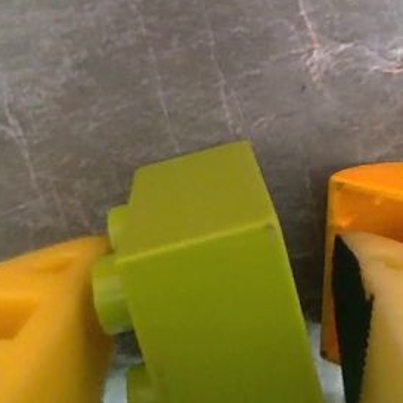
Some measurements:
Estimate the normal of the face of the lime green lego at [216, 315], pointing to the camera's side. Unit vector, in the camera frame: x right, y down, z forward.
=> x=0.03, y=0.35, z=-0.94
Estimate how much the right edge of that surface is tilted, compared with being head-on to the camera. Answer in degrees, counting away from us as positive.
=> 4
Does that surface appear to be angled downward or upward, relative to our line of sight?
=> downward
